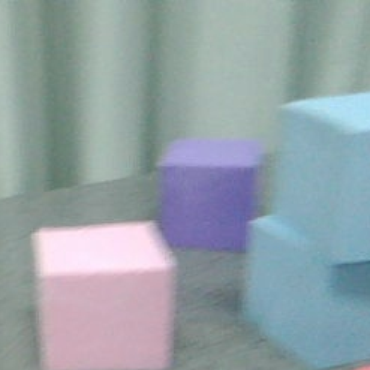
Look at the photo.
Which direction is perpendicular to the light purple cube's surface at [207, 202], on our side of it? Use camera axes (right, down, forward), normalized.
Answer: (-0.15, 0.33, -0.93)
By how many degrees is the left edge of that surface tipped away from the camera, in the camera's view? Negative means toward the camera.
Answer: 8
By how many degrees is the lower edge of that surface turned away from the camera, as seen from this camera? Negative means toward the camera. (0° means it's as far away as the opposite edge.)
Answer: 21
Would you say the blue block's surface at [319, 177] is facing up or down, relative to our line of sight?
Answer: down
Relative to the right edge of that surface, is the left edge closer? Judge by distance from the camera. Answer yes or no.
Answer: no
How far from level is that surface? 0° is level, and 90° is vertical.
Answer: 89 deg
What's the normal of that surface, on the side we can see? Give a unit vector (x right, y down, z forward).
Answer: (-0.92, 0.11, -0.37)
